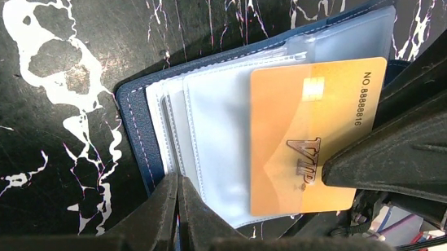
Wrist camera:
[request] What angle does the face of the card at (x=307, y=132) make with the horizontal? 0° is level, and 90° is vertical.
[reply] 46 deg
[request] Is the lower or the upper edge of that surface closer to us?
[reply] the upper edge
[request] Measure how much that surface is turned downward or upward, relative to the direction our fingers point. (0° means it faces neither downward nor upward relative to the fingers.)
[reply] upward by 16 deg
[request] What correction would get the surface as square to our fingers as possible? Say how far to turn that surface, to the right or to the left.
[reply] turn it to the right by 8 deg
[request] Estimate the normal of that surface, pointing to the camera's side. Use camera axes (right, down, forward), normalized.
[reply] [-0.02, 0.51, -0.86]
